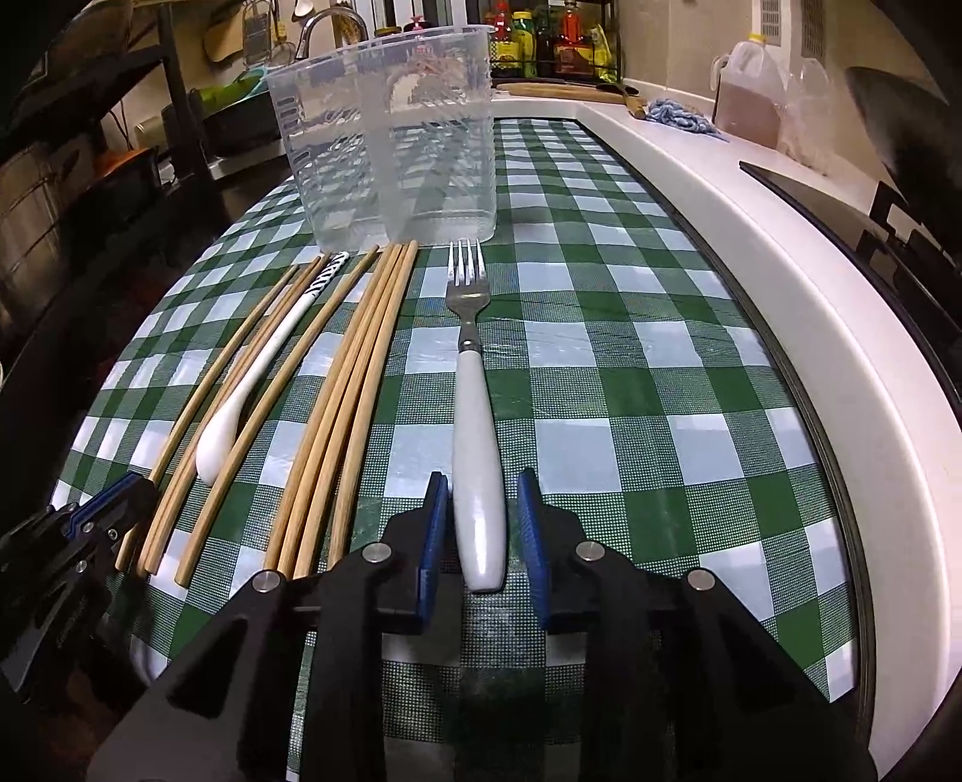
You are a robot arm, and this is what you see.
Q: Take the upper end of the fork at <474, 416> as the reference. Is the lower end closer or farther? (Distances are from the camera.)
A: closer
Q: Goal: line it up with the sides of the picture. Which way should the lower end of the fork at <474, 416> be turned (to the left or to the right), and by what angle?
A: turn it 3° left
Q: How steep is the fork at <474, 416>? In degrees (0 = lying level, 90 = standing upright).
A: 4°
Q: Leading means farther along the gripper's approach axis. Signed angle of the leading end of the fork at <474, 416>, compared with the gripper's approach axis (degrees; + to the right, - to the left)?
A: -3
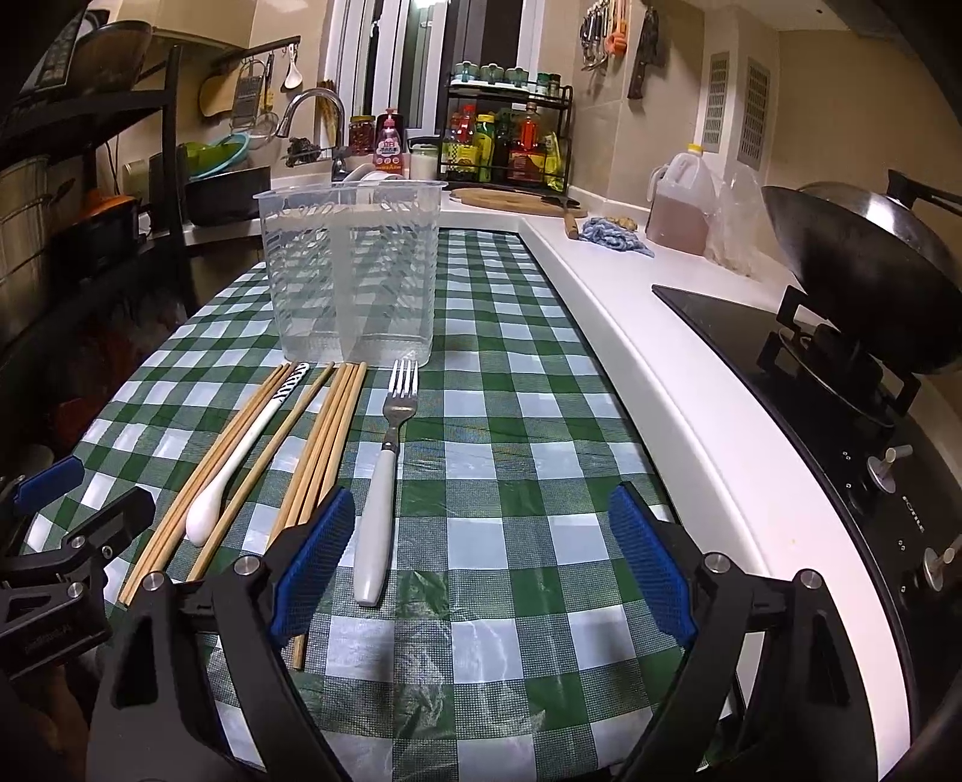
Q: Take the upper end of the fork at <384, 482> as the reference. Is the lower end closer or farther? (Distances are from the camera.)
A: closer
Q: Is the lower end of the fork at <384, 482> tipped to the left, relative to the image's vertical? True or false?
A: true
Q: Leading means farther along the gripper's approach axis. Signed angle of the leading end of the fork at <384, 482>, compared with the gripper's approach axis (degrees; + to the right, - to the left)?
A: -3
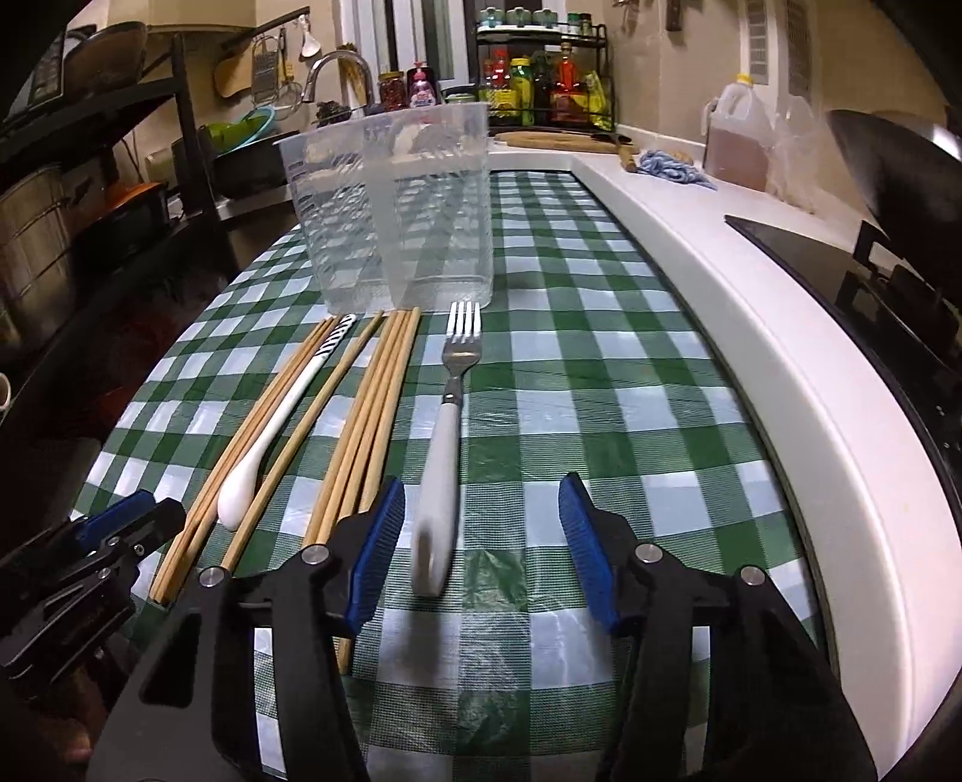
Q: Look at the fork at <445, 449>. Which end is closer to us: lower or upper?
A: lower
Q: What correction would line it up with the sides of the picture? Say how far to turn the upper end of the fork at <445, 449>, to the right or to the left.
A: turn it 9° left
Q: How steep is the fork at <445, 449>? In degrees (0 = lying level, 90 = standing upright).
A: 3°
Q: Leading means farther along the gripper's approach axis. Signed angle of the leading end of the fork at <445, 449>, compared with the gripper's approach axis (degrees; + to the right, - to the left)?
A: 3
